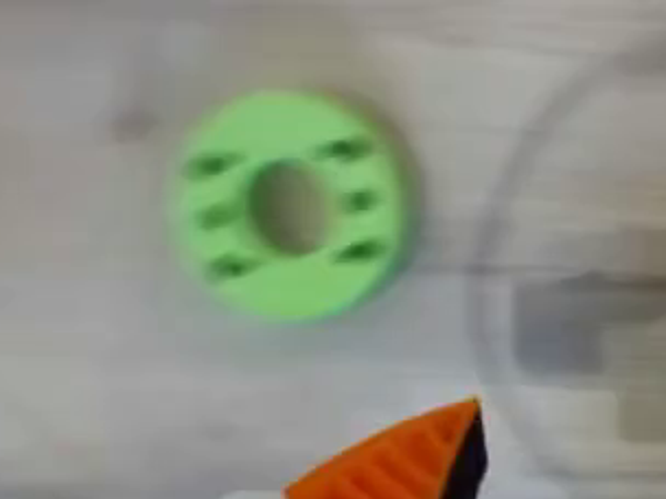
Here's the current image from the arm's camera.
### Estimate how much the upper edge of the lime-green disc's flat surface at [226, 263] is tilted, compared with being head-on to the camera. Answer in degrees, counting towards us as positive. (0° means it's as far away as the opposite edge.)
9

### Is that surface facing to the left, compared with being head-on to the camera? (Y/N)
Y

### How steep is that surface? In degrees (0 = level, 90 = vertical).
1 degree

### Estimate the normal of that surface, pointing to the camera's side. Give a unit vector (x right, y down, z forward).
(-0.34, 0.12, -0.93)

